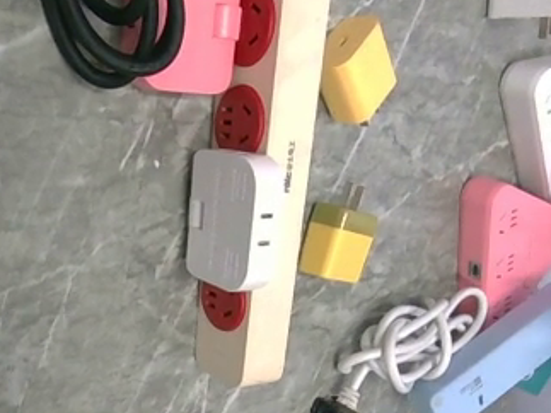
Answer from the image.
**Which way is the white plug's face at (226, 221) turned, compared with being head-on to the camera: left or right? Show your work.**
Normal (right, down, forward): [-0.77, 0.02, -0.64]
Result: left

